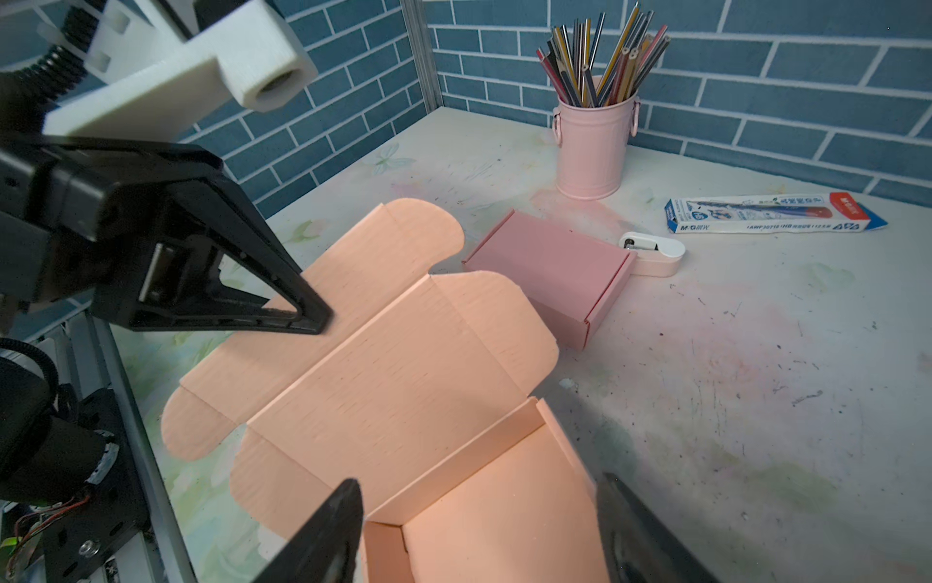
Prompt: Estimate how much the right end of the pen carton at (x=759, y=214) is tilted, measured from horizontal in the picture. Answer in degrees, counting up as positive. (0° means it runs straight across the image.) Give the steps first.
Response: Ends: right (x=889, y=212); left (x=664, y=216)
Result: 1

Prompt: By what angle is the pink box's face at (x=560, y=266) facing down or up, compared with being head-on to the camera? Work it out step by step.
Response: Normal (right, down, forward): (-0.17, -0.66, -0.73)
Result: Up by 45°.

